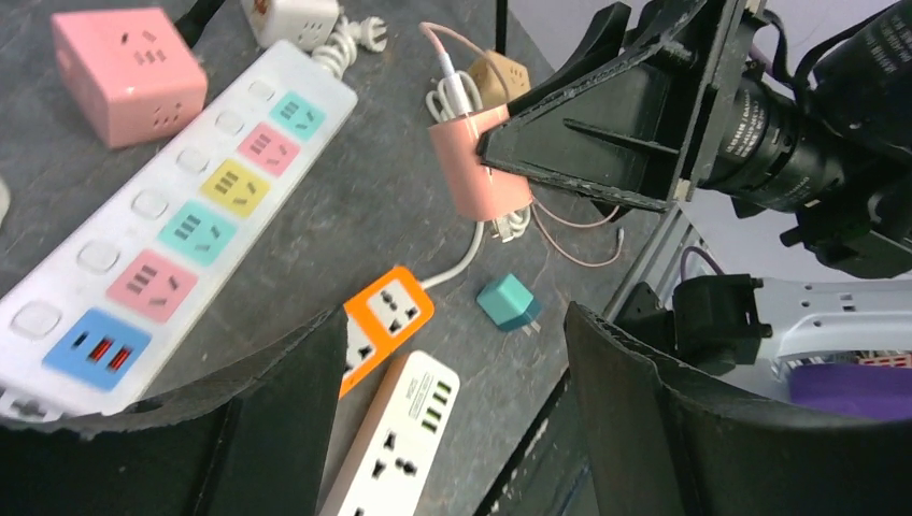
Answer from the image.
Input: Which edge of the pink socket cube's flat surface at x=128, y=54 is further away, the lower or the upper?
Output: the upper edge
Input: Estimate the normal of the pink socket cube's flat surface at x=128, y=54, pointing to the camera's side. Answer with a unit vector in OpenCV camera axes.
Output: [0.55, -0.35, -0.76]
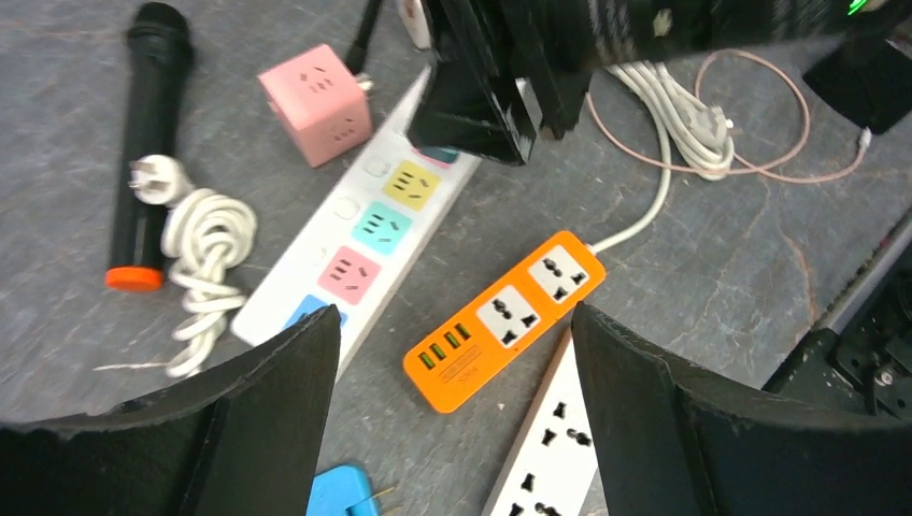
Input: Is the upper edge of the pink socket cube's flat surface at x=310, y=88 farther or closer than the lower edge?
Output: farther
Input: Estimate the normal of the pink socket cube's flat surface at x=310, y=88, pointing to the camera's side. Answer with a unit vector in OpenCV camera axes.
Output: [0.06, -0.34, -0.94]
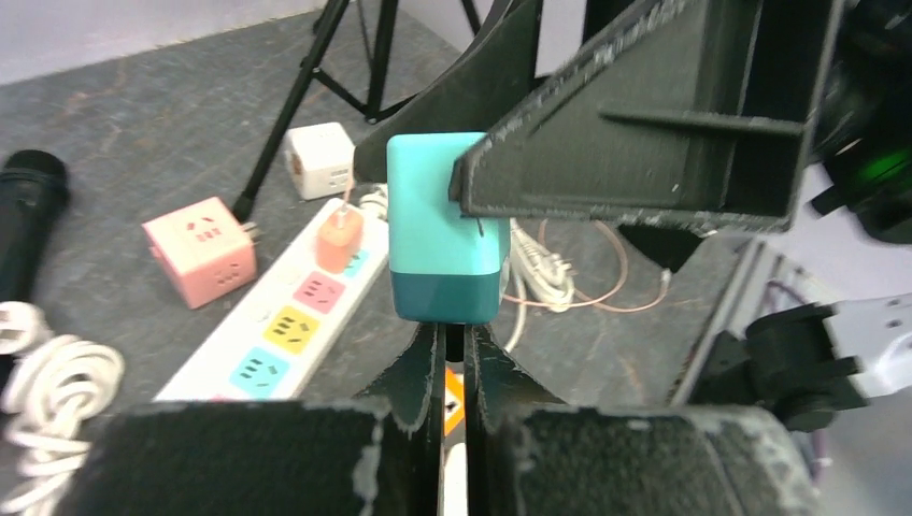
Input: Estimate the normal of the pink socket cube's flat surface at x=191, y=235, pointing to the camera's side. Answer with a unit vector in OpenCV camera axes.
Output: [0.26, -0.57, -0.78]
